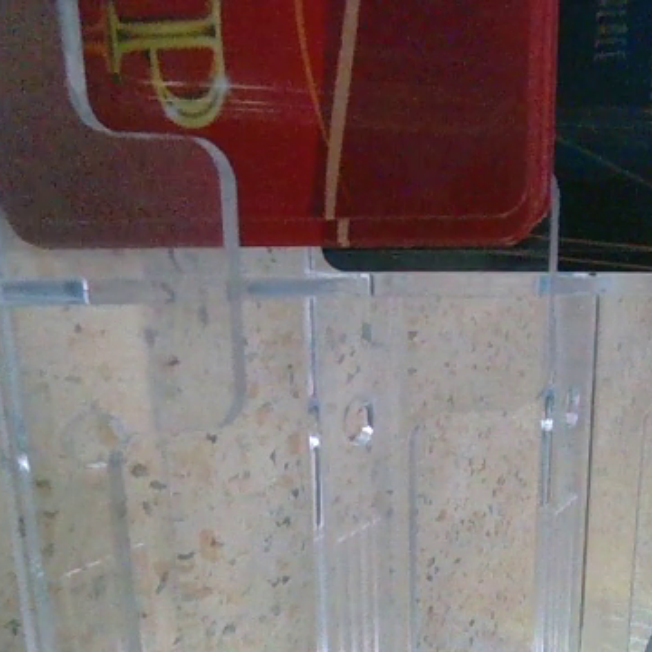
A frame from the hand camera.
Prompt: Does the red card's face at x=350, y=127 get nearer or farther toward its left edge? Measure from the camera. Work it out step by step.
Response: Normal (right, down, forward): x=-0.18, y=0.11, z=-0.98
Result: farther

